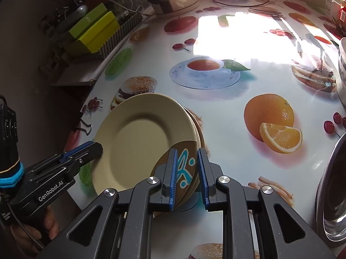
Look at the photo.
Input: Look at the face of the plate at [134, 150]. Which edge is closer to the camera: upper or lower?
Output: lower
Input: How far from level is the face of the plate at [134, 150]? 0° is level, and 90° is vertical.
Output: 4 deg
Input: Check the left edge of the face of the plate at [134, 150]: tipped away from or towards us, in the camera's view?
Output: away
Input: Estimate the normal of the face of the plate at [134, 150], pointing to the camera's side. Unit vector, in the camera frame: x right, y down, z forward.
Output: x=-0.41, y=-0.28, z=-0.87
